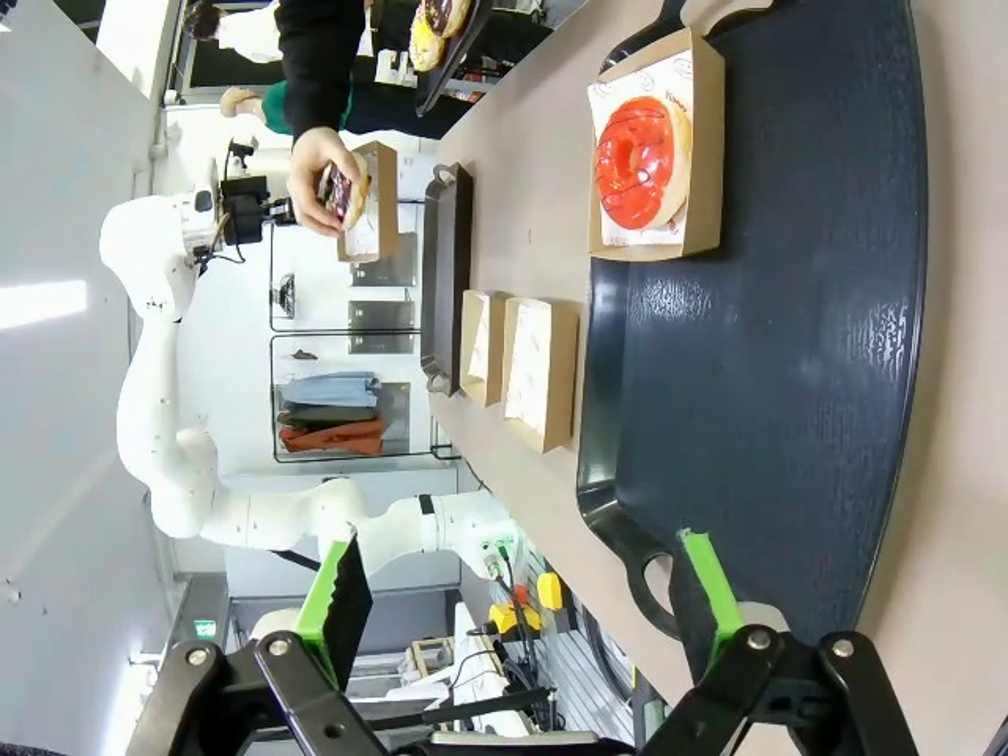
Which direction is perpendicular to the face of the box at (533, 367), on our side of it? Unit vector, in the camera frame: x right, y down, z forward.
(-0.93, 0.03, -0.37)
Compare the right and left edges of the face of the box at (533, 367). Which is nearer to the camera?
Right.
